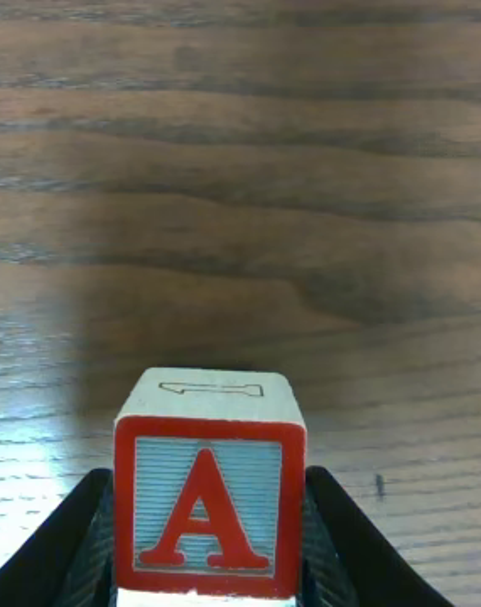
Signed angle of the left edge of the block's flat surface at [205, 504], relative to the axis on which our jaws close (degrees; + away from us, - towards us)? -1
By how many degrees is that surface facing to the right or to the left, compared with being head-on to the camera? Right by 1°.
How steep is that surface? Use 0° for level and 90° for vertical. 4°.
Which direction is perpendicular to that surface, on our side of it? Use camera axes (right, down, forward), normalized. x=0.08, y=0.02, z=-1.00
